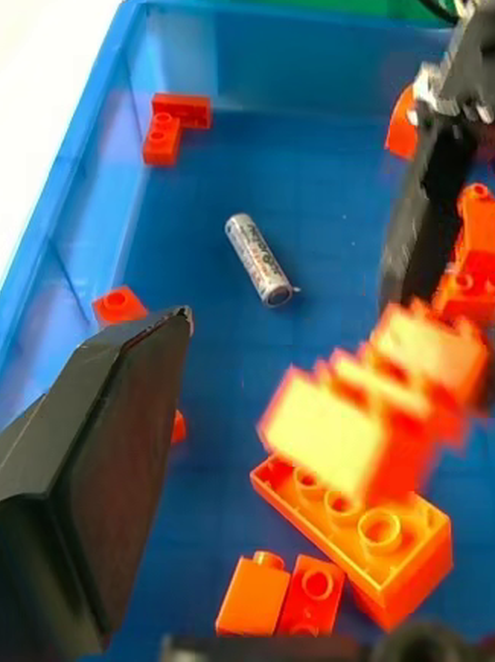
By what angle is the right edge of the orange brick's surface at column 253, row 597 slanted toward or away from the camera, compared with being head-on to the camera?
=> Toward by 7 degrees
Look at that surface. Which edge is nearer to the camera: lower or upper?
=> Lower
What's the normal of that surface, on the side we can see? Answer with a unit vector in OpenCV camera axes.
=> x=-0.12, y=-0.58, z=-0.81
